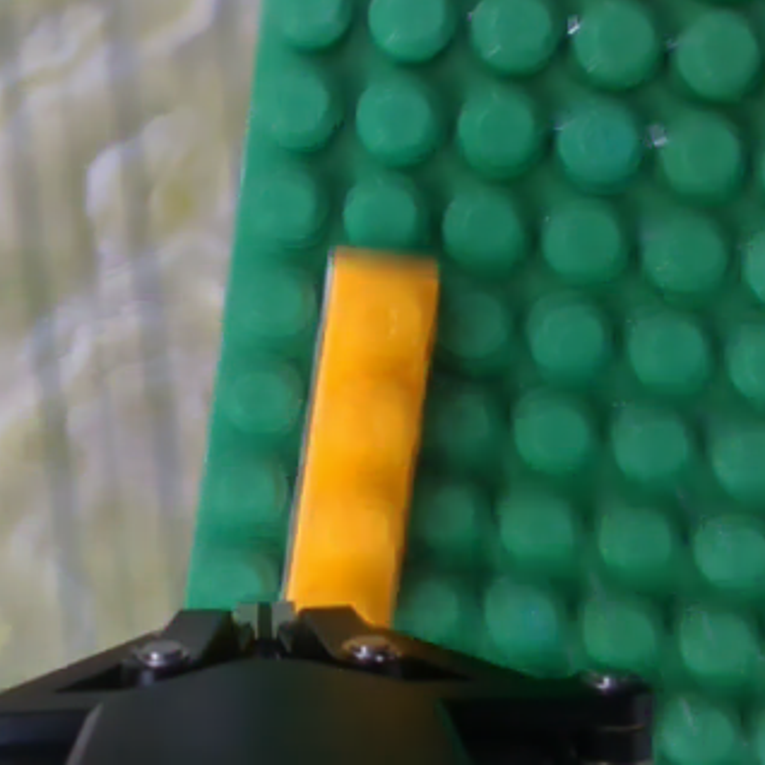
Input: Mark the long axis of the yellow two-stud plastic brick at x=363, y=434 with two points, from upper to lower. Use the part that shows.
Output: x=390, y=257 and x=336, y=616
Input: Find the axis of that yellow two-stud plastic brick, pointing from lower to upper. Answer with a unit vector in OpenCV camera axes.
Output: [0.15, -0.99, -0.07]
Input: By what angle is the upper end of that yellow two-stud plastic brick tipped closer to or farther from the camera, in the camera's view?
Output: closer to the camera by 7 deg
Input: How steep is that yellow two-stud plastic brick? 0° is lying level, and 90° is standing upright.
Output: 2 deg
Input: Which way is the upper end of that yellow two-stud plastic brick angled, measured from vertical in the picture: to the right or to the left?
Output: to the right
